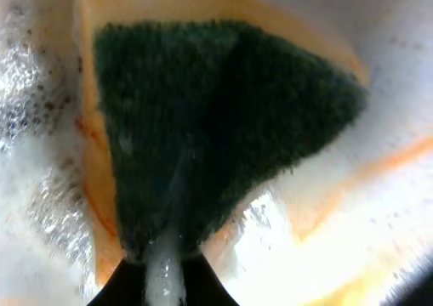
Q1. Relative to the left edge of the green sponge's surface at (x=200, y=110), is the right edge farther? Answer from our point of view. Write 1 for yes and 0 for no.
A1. 1

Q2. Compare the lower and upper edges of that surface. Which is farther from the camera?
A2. the lower edge

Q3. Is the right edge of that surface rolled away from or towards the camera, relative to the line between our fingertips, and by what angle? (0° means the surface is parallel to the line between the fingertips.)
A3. away from the camera by 4 degrees

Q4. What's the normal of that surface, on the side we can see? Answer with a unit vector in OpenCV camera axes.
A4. [0.25, 0.35, -0.90]

